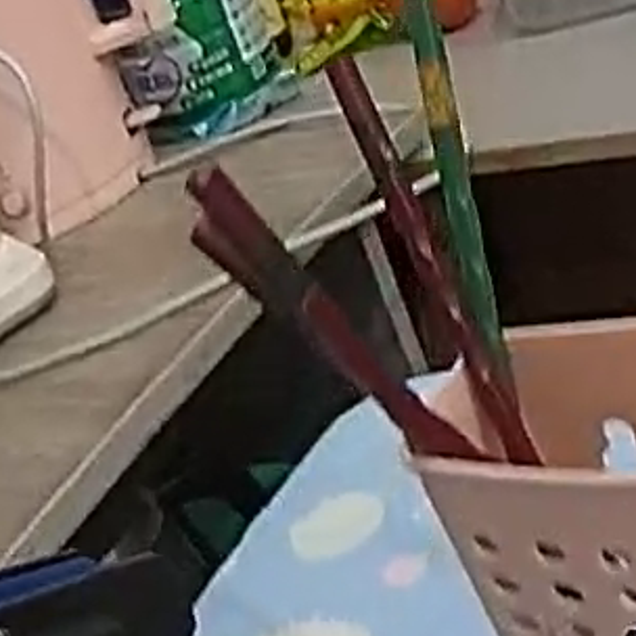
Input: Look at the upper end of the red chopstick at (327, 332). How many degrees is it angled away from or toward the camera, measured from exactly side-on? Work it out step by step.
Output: Ends: upper (186, 185); lower (472, 475)
Axis, lower to upper (right, down, forward): x=-0.56, y=-0.56, z=-0.60
Result: Toward by 39 degrees
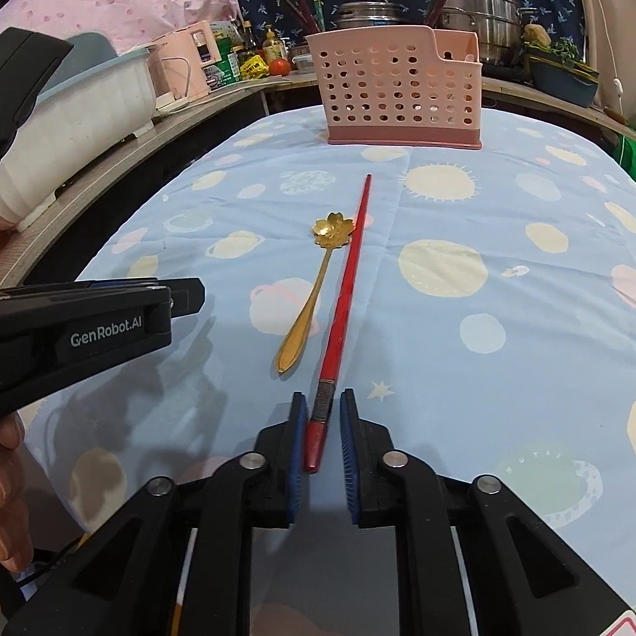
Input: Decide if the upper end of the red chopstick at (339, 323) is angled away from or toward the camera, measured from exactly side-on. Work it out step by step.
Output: Ends: upper (368, 174); lower (308, 472)
Axis, lower to upper (right, down, forward): x=0.20, y=-0.78, z=0.59
Result: Away
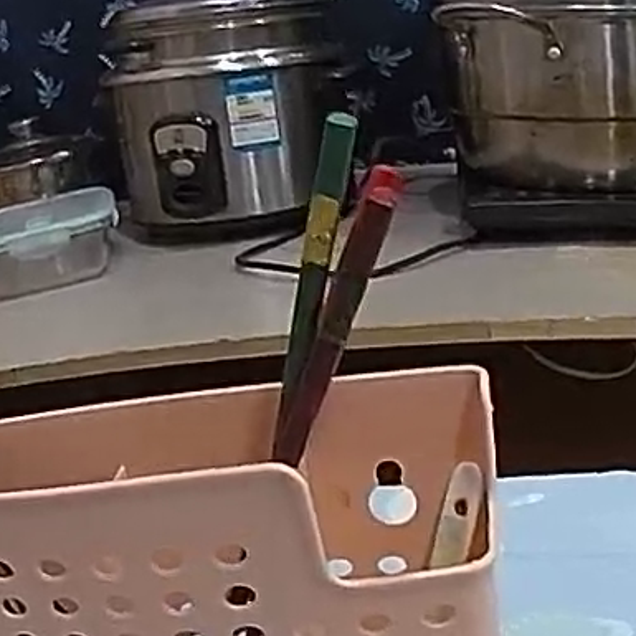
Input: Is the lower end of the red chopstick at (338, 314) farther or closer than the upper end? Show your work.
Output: Ends: lower (283, 463); upper (394, 167)
Axis, upper to lower (right, down, forward): x=-0.31, y=0.88, z=0.36
Result: Farther
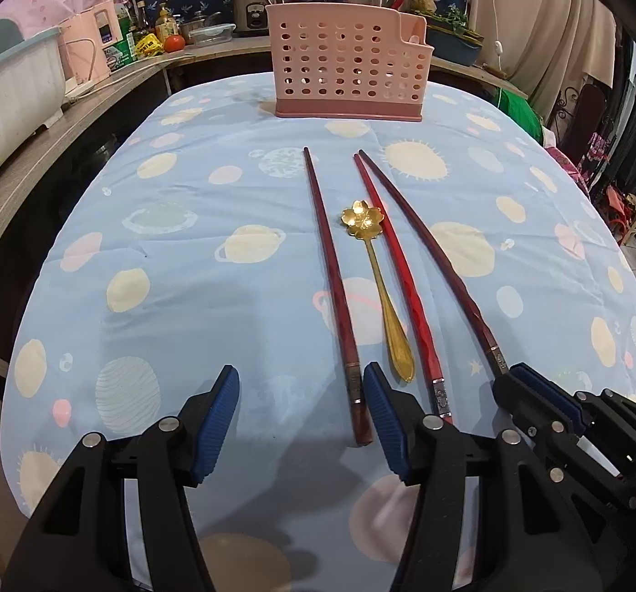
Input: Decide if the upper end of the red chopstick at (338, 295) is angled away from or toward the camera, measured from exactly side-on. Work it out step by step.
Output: Ends: upper (304, 147); lower (364, 445)
Axis, lower to upper (right, down, forward): x=-0.13, y=-0.85, z=0.51
Result: Away
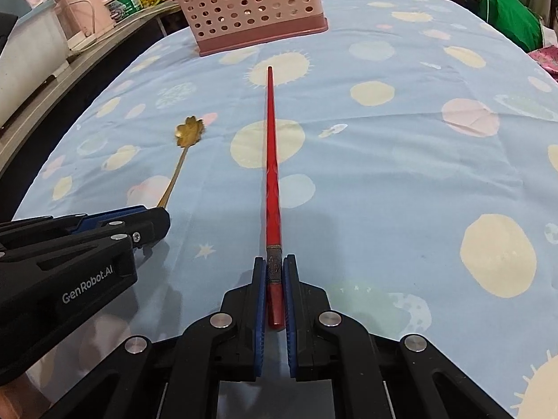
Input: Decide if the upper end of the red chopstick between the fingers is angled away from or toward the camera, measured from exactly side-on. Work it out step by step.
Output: Ends: upper (269, 66); lower (277, 330)
Axis, lower to upper (right, down, forward): x=-0.04, y=-0.79, z=0.61
Result: Away
